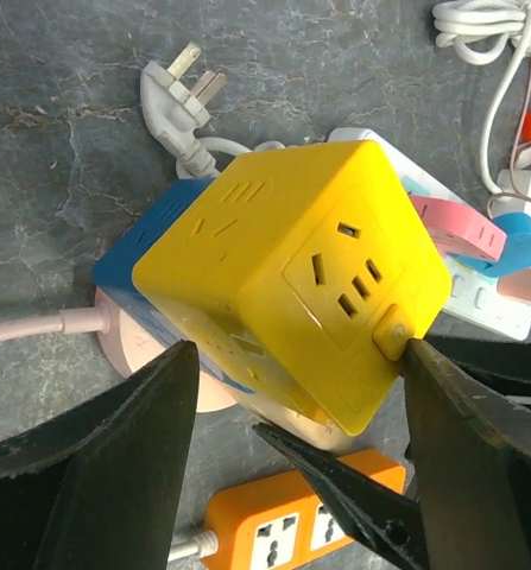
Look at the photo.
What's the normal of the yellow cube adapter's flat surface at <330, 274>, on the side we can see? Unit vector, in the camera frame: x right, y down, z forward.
[0.53, 0.09, -0.85]
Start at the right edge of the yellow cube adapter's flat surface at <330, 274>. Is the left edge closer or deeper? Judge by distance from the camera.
closer
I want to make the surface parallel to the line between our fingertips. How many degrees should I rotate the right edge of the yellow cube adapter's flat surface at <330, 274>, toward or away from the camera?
turn it 36° toward the camera
